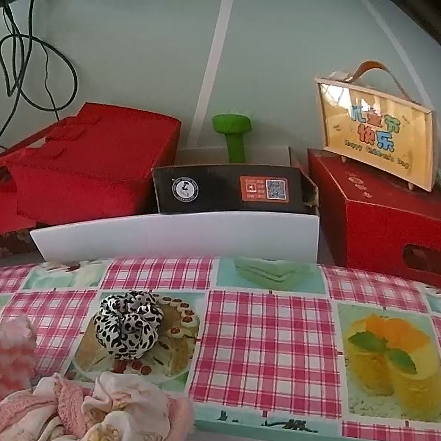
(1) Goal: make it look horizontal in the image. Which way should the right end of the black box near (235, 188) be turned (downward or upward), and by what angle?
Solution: 0 degrees.
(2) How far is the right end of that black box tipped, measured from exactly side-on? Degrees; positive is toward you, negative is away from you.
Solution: -4
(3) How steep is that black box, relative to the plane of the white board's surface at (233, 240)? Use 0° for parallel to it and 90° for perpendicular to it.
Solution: 7 degrees.
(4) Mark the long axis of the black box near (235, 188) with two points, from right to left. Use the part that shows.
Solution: (314, 192) and (154, 193)
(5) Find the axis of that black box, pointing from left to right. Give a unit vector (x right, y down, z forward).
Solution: x=1.00, y=-0.06, z=0.01
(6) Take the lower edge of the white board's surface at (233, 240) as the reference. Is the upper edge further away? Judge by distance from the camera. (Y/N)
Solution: N
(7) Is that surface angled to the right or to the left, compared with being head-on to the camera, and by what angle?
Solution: 4 degrees to the left.
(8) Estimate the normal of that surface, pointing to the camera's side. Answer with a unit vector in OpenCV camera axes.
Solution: x=-0.10, y=0.24, z=-0.97
